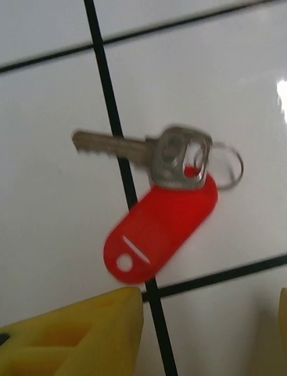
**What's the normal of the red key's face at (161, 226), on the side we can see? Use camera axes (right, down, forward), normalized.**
x=-0.22, y=-0.15, z=-0.96

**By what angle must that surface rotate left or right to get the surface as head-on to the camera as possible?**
Turn it right by 10°

